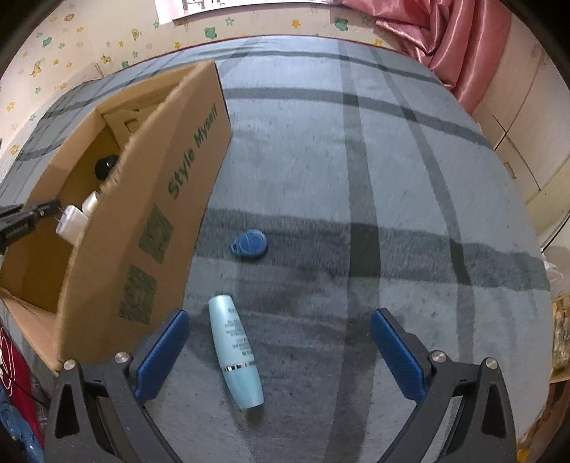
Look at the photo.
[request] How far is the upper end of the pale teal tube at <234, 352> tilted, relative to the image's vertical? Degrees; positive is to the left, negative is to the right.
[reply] 18
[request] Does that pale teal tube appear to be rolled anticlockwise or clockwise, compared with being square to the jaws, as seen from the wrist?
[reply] anticlockwise
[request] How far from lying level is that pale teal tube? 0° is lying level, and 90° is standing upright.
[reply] 2°
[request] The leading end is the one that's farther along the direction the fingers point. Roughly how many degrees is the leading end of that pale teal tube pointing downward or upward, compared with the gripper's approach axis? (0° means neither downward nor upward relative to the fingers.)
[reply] up by 47°
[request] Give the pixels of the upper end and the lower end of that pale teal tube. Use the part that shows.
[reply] <218, 295> and <253, 406>
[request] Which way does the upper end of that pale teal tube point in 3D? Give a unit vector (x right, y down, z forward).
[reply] x=-0.34, y=-0.80, z=0.50
